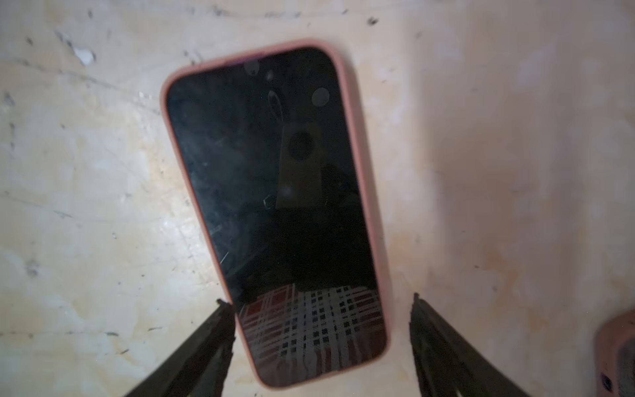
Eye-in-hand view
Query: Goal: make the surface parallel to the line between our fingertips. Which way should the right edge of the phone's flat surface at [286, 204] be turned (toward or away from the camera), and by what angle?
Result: turn it toward the camera by 4°
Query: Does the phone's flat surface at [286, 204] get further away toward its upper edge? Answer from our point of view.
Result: no
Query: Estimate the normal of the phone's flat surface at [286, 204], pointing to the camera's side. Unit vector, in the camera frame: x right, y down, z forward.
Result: [0.06, 0.23, -0.97]
